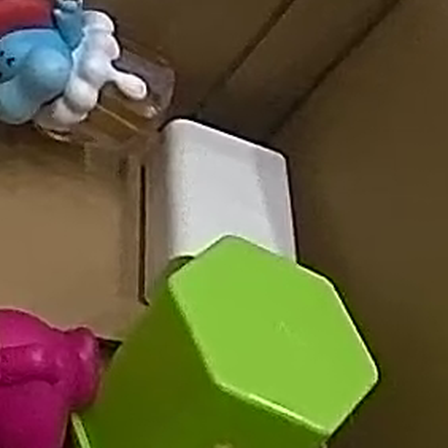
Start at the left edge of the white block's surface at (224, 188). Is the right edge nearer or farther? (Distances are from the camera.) farther
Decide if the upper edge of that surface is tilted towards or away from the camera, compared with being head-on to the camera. away
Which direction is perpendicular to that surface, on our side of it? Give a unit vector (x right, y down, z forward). [0.52, -0.48, -0.70]
